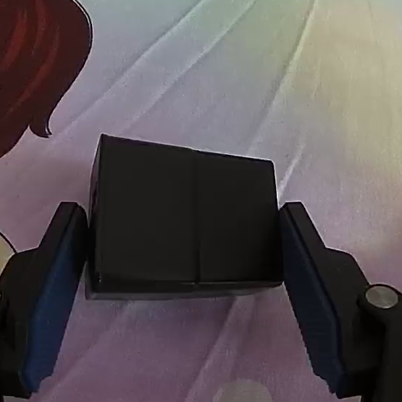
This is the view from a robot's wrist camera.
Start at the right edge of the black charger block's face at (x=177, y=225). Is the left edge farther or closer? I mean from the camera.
Closer
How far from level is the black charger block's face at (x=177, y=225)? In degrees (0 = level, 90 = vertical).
8 degrees
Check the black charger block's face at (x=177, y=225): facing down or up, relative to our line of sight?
Up
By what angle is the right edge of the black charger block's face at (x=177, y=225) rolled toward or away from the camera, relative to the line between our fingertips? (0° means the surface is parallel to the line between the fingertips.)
Away by 14 degrees
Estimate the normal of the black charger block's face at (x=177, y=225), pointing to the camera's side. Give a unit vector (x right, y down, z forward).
(0.31, -0.32, -0.89)
